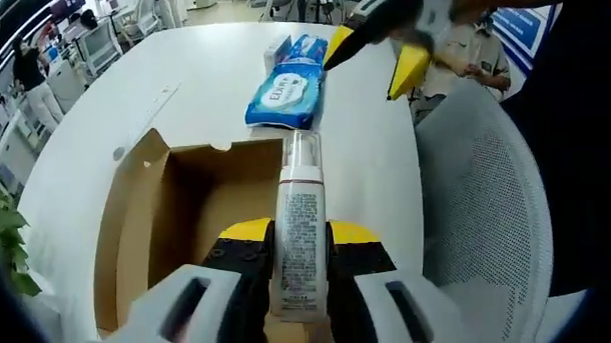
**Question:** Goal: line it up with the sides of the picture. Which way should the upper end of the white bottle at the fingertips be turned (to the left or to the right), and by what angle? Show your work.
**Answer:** Ends: upper column 303, row 131; lower column 297, row 322
Result: turn it 2 deg left

